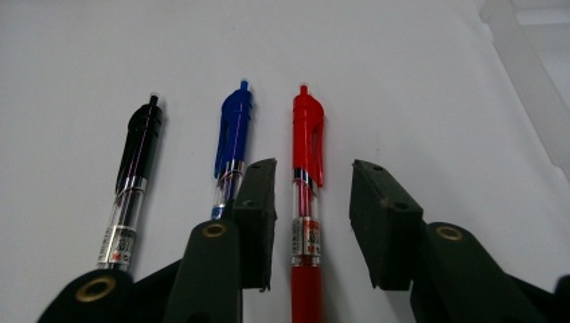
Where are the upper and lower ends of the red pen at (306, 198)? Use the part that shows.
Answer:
(308, 85) and (303, 322)
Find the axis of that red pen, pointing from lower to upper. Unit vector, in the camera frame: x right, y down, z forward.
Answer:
[0.05, -0.86, 0.51]
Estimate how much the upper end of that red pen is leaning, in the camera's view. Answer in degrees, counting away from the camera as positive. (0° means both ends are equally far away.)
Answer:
28
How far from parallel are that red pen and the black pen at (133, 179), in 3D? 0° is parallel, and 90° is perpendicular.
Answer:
6°
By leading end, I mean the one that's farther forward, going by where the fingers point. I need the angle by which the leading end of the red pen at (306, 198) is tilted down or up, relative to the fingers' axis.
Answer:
Up by 41°
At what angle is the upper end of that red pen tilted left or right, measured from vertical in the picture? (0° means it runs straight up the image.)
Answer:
Right by 1°
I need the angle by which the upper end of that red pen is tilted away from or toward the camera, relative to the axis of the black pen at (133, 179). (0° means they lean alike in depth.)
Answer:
Away by 2°
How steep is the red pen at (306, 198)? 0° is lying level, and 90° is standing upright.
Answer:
2°
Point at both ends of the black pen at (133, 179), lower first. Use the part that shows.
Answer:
(113, 270) and (152, 95)
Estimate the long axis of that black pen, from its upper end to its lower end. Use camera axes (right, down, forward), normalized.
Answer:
[0.05, 0.88, -0.48]
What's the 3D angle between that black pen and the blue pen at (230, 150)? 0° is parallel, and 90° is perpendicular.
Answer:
4°
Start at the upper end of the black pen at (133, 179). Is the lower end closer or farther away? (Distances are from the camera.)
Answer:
Closer
